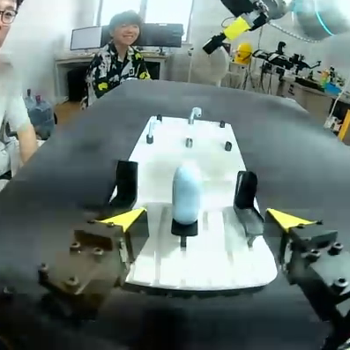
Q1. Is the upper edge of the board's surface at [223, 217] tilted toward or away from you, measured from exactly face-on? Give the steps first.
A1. Normal (right, down, forward): [0.04, -0.76, -0.65]
Result: away

